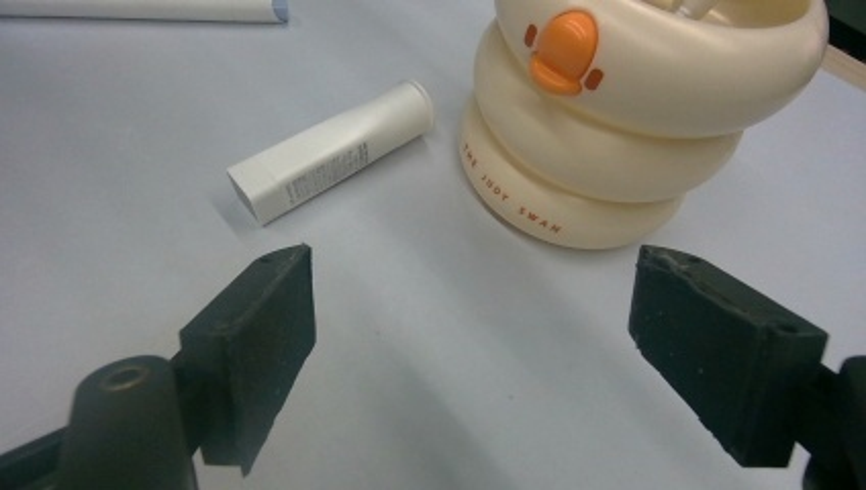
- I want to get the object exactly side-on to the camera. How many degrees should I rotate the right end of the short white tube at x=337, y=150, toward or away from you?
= turn it 19 degrees toward me
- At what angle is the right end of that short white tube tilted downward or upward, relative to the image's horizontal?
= 27 degrees up
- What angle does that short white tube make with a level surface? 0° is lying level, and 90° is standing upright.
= 3 degrees
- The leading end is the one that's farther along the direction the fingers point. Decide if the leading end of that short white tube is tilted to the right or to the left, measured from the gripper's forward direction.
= right
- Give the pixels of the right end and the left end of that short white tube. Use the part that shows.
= x=430, y=102 and x=241, y=199
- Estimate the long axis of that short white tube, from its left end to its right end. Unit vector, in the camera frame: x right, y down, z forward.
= x=0.77, y=-0.51, z=0.38
